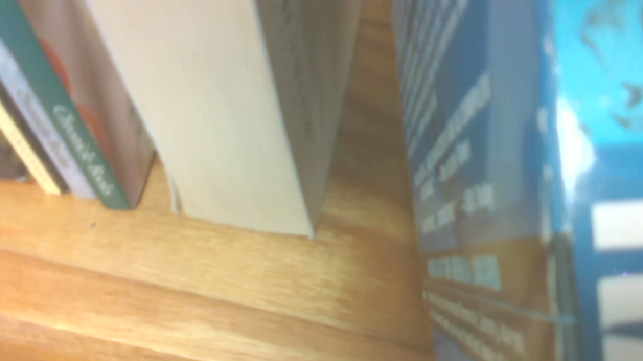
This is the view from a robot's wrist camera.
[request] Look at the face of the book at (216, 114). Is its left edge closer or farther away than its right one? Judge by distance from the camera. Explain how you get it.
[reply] Normal (right, down, forward): x=-0.10, y=0.75, z=-0.66
Result: Farther away
